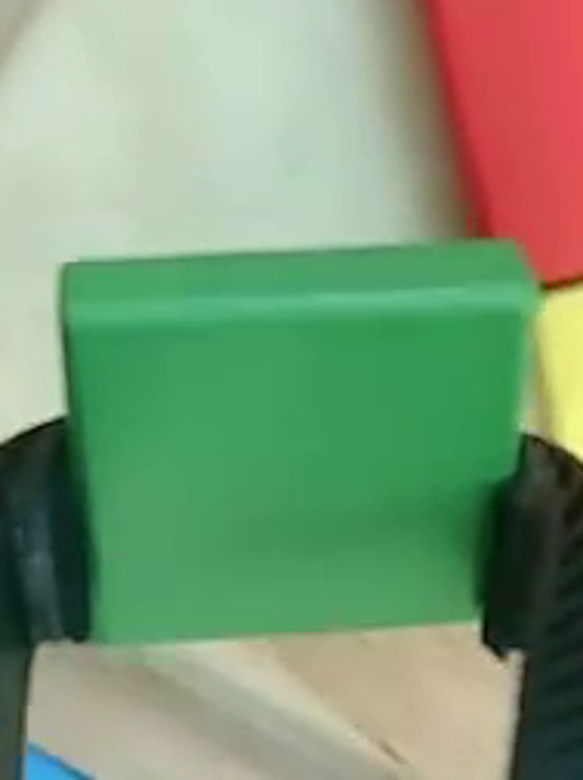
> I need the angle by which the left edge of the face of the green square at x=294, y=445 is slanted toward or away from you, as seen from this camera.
Toward by 2 degrees.
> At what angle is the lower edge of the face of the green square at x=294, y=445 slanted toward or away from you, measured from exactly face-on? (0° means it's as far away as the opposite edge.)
Away by 36 degrees.
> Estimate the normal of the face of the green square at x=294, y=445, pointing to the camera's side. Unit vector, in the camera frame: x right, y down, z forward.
[0.03, 0.56, -0.83]
